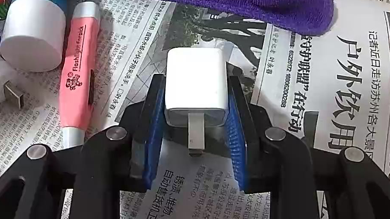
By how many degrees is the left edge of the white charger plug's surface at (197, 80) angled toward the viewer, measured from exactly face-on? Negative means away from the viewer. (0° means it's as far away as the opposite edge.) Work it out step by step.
Normal (right, down, forward): [-0.04, -0.34, -0.94]
Result: -2

